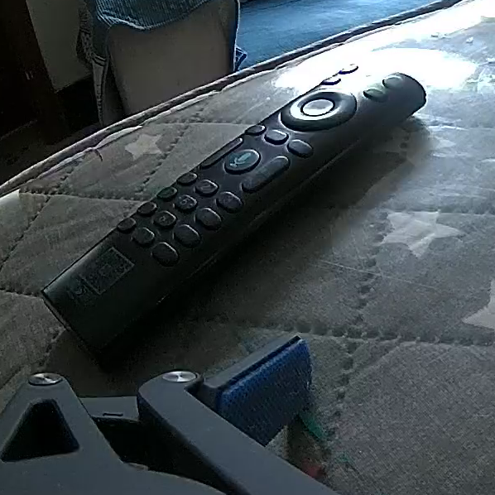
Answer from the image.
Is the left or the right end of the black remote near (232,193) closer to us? Left.
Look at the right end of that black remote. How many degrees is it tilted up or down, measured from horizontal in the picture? Up by 36°.
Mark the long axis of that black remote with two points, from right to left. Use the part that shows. (413,72) and (62,325)
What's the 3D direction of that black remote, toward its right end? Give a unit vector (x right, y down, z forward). (0.75, -0.57, 0.34)
